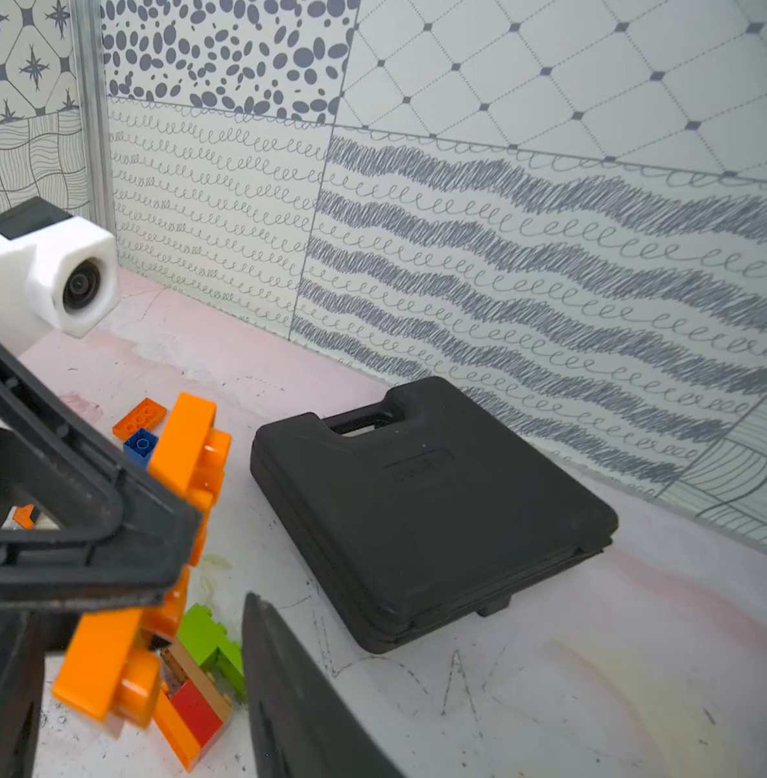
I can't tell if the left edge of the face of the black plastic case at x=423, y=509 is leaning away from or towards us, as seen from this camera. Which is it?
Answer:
towards us
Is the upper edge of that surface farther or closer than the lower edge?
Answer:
farther
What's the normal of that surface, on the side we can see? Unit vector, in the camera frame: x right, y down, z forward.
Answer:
[0.29, -0.76, -0.59]
